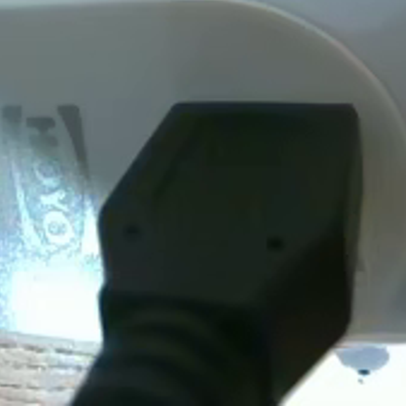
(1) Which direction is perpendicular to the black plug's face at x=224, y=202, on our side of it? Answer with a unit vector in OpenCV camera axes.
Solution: x=-0.05, y=-0.89, z=-0.46
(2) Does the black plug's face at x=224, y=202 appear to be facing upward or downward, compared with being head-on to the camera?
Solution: Up.
